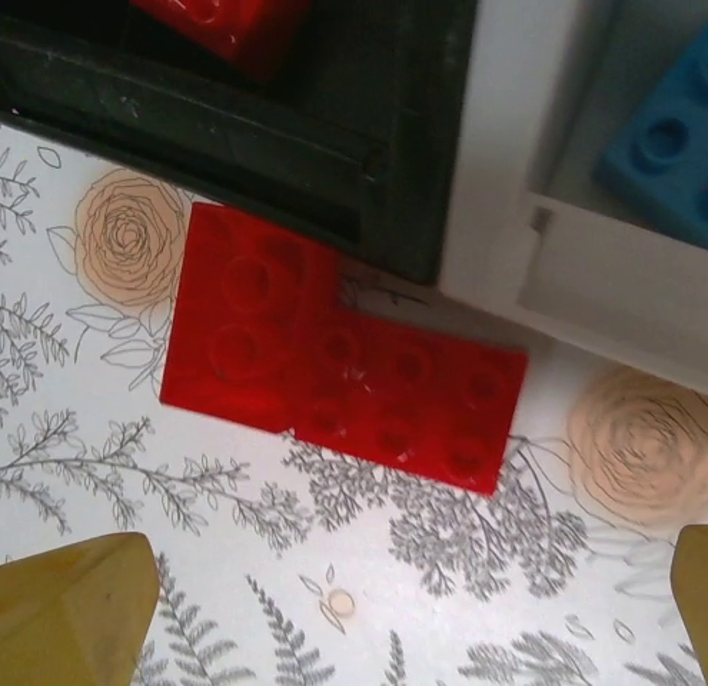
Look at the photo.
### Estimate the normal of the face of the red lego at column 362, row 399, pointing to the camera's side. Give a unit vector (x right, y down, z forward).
[-0.28, 0.07, -0.96]

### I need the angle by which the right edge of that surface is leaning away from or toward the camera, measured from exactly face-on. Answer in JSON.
{"direction": "toward", "degrees": 16}

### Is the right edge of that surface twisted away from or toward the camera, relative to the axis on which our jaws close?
toward

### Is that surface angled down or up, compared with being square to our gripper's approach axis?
up

